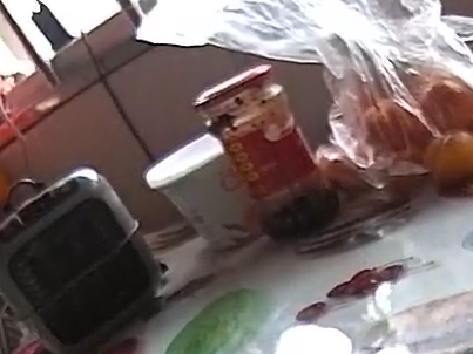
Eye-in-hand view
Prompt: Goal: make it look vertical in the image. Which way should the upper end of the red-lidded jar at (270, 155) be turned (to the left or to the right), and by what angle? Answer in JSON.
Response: {"turn": "right", "degrees": 28}

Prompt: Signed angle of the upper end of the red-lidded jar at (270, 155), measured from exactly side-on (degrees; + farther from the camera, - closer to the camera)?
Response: -12

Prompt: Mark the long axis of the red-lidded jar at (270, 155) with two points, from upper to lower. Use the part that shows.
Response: (229, 77) and (311, 233)

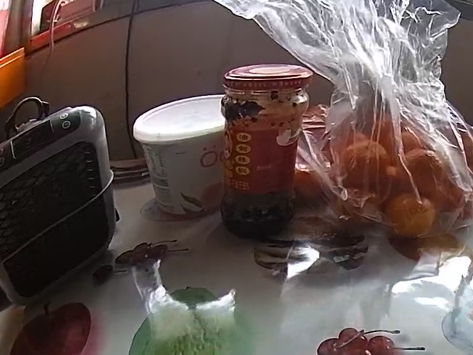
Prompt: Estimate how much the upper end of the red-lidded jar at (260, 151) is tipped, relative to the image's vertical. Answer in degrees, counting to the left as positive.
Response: -4

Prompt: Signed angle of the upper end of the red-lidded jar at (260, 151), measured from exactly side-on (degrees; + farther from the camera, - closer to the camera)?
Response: -23

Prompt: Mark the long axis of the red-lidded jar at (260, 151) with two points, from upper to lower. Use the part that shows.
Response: (270, 64) and (257, 239)

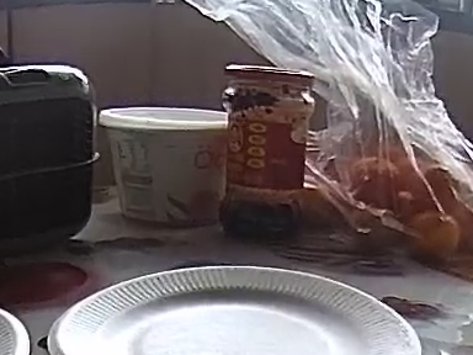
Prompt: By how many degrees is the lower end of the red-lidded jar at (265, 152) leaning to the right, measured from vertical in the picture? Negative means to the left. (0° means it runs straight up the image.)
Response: -5

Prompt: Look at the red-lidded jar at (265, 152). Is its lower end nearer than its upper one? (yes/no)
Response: No.

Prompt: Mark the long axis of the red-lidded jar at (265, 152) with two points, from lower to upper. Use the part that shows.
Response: (257, 239) and (271, 67)

